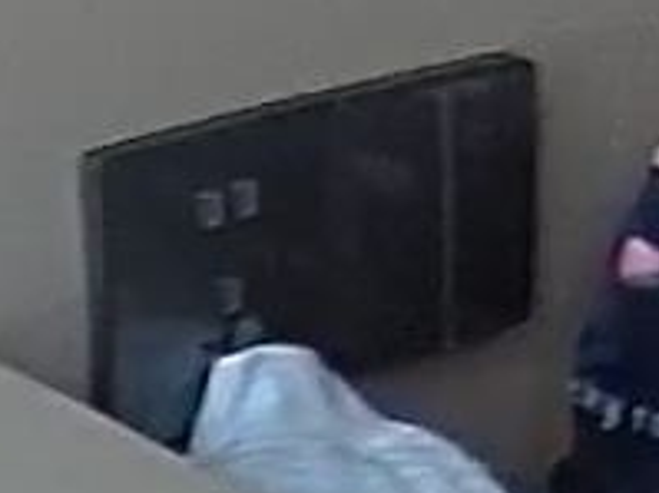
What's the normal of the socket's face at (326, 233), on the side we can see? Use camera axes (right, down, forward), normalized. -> (0.71, 0.26, -0.66)
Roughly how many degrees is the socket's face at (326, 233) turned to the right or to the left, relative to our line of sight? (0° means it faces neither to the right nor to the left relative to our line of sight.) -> 47 degrees right
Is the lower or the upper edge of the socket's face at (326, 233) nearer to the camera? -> Upper
